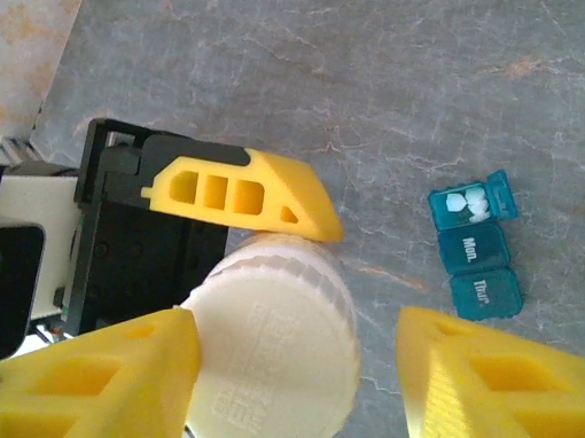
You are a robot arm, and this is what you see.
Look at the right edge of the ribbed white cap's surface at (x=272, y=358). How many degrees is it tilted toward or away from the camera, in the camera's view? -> 6° toward
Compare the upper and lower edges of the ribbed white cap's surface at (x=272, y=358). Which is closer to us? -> upper
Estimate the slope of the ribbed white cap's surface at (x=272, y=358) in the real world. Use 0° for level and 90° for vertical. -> 30°
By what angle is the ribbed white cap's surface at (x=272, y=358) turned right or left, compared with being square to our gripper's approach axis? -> 4° left
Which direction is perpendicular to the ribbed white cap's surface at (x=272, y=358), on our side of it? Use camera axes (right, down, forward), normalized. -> (-0.06, 0.07, -1.00)
